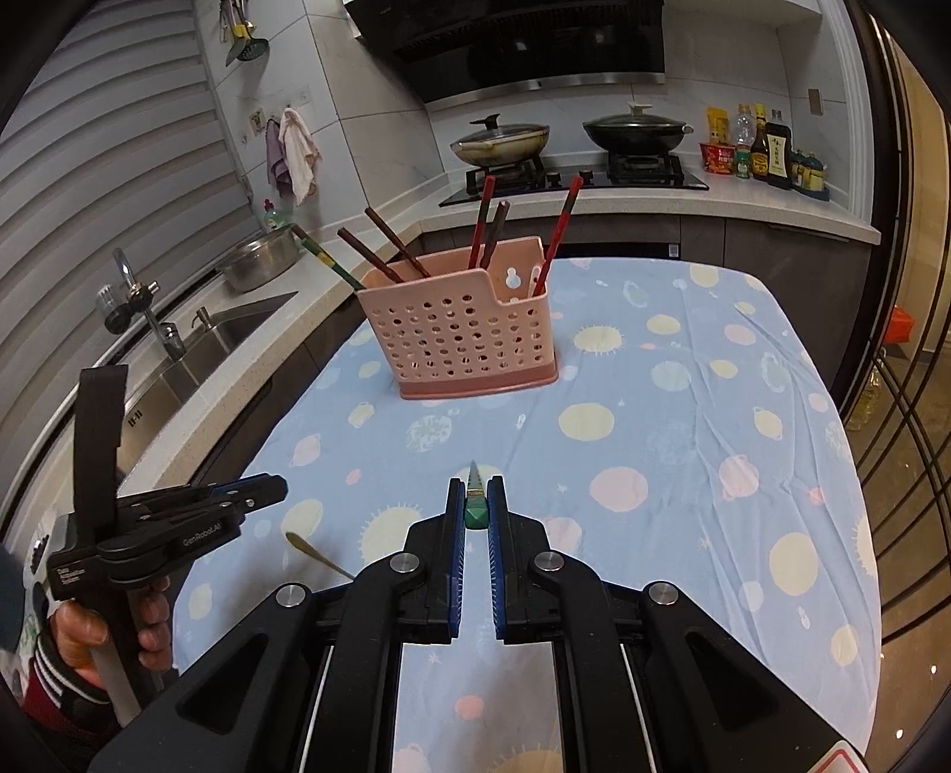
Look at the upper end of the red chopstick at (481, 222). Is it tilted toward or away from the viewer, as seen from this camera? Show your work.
Ends: upper (491, 175); lower (471, 269)
Axis, lower to upper (right, down, forward): x=0.19, y=-0.74, z=-0.64
Result: Toward the viewer.
